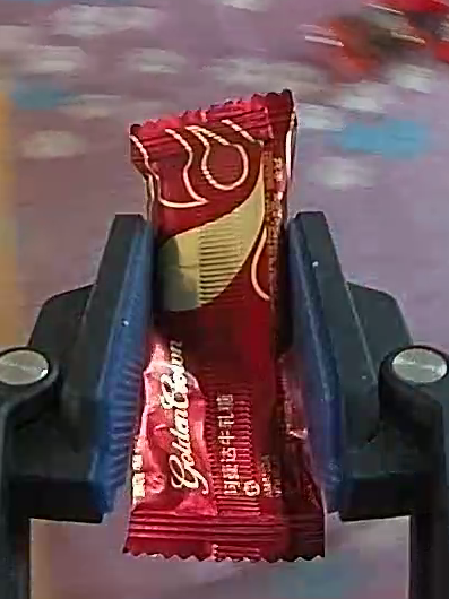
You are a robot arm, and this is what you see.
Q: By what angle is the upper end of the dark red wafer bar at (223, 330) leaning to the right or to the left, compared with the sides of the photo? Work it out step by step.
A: Ends: upper (223, 93); lower (223, 563)
Result: 0°.
